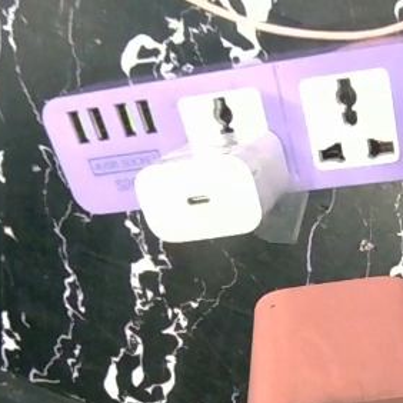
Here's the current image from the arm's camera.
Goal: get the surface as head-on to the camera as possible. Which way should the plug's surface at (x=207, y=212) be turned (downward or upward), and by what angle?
turn it up by 20°

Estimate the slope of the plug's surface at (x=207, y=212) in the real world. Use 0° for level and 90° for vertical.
2°

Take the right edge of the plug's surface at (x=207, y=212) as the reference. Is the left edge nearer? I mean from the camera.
no

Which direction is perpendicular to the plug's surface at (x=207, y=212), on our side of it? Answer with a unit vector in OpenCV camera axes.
[-0.37, 0.31, -0.88]

